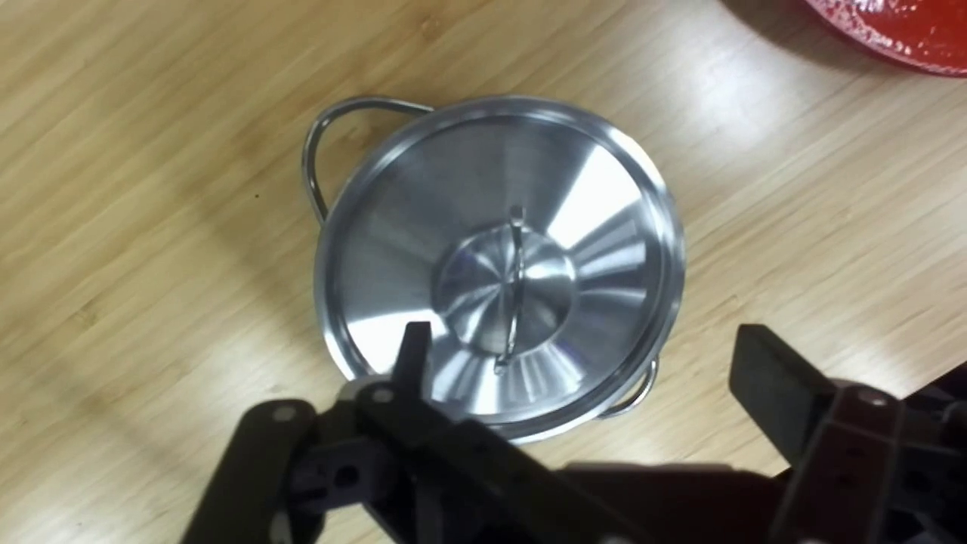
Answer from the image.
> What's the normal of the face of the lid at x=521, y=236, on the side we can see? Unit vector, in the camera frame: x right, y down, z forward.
[0.05, 0.28, -0.96]
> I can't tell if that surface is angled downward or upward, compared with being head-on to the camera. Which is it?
Down.
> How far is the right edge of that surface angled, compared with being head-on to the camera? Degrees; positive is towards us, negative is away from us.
-7
